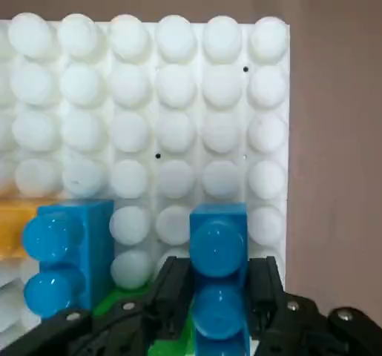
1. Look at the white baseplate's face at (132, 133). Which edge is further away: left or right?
Left
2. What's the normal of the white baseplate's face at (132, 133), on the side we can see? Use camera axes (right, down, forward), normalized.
[-0.15, 0.05, -0.99]
